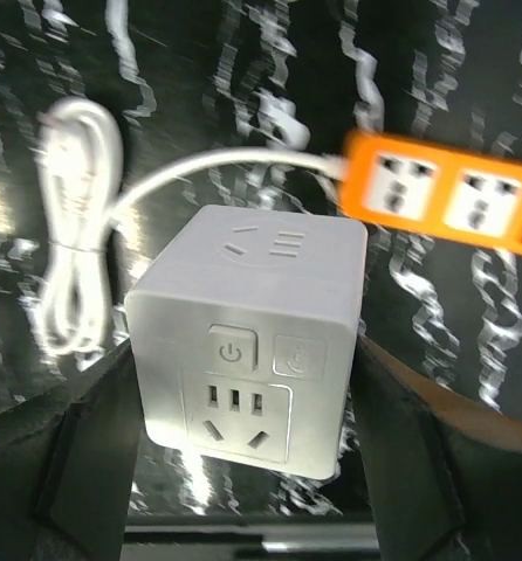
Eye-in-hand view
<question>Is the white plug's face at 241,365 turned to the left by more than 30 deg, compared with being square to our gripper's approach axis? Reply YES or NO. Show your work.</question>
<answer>Normal (right, down, forward): (-0.21, 0.49, -0.85)
Fingers: (-0.01, -0.76, 0.65)
Result: NO</answer>
